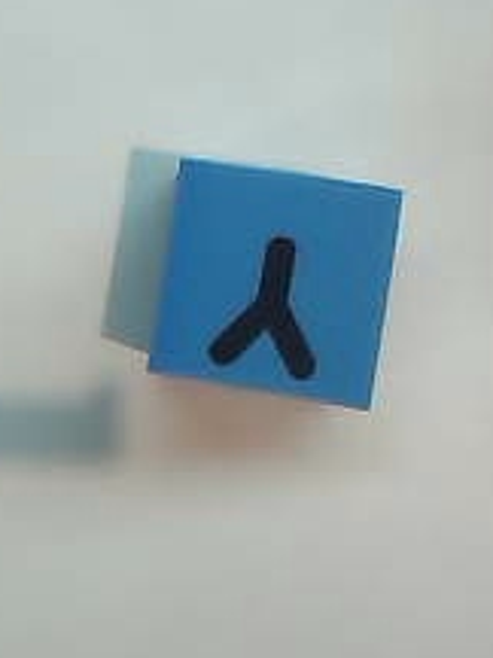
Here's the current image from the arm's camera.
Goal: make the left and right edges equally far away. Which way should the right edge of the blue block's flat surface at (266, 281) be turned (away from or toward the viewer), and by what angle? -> Turn it toward the viewer by 4°
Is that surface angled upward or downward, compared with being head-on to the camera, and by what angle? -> Downward by 2°
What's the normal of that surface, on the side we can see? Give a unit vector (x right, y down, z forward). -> x=0.06, y=0.06, z=-1.00
